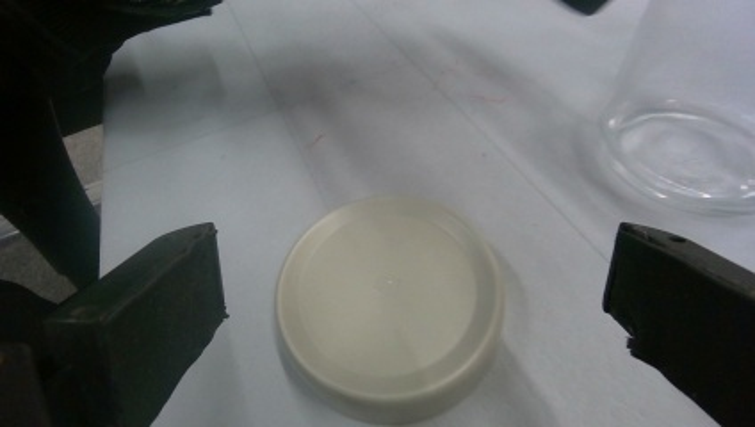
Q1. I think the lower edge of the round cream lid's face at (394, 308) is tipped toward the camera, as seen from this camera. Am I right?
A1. yes

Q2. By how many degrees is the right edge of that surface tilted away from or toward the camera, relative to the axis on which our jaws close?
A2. 6 degrees toward the camera

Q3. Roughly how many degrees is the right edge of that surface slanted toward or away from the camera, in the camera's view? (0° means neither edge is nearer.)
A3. 3 degrees toward the camera

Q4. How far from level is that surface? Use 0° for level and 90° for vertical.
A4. 1 degree

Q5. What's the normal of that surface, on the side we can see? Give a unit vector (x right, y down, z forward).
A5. (-0.09, -0.61, -0.79)

